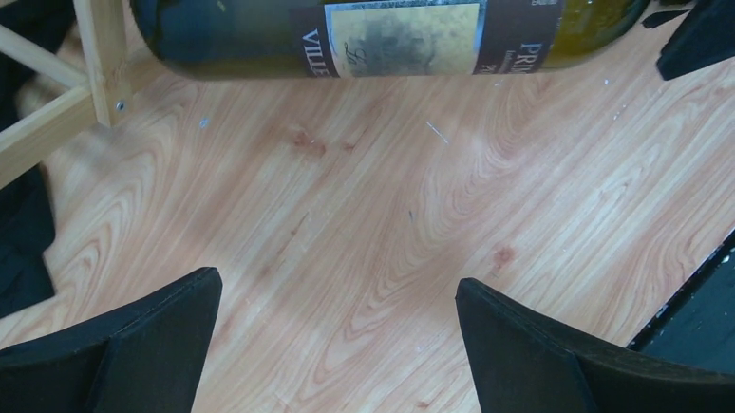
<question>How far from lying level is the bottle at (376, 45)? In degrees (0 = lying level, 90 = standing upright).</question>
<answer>3°</answer>
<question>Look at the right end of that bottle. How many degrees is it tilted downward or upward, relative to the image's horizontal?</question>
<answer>1° up</answer>
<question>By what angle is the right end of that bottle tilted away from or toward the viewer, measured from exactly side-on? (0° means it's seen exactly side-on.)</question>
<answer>3° toward</answer>
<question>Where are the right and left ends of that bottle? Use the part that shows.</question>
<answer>(637, 43) and (139, 49)</answer>
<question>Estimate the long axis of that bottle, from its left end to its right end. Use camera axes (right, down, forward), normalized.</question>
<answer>x=1.00, y=0.04, z=-0.05</answer>
